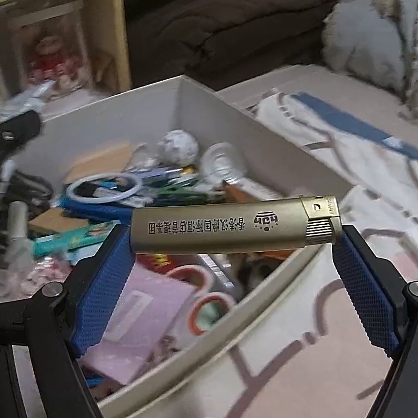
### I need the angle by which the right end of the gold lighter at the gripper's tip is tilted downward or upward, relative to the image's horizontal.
4 degrees up

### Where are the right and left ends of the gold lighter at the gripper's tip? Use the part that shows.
(x=340, y=217) and (x=129, y=233)

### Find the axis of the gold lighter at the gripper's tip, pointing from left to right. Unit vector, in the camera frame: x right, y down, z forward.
x=0.99, y=-0.07, z=-0.13

